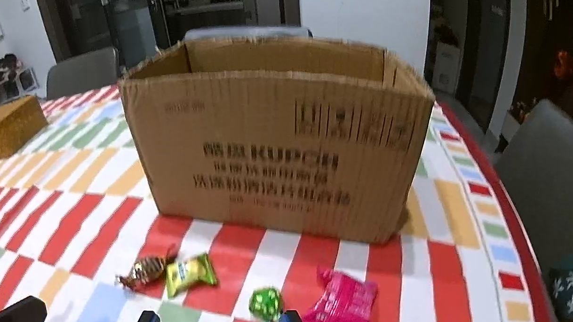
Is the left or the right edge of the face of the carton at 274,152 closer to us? Right.
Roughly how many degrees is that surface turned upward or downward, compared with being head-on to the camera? 34 degrees down.
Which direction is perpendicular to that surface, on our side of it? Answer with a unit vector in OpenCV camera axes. [-0.14, 0.57, -0.81]
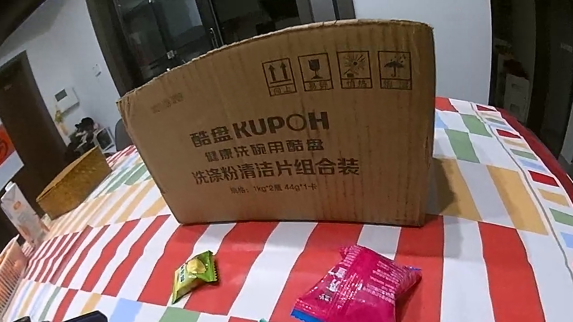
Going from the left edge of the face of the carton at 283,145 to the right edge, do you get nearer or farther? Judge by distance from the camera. Nearer.
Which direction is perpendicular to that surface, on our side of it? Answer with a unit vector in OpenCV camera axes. [-0.30, 0.50, -0.81]
